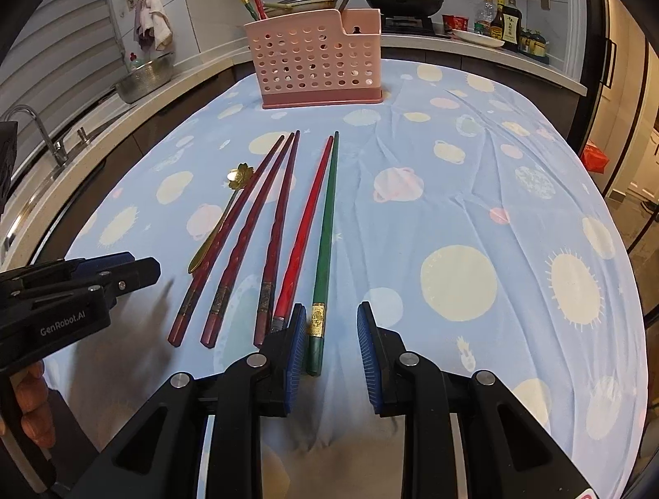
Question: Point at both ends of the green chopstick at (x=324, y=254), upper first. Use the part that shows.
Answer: (x=337, y=131) and (x=313, y=376)

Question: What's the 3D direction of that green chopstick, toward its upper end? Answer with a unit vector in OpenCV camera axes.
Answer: x=0.07, y=-0.79, z=0.61

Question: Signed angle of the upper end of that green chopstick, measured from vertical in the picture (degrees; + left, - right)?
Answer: -6

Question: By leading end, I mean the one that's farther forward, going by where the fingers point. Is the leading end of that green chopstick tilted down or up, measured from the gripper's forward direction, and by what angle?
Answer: 38° up

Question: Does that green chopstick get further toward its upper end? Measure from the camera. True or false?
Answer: true

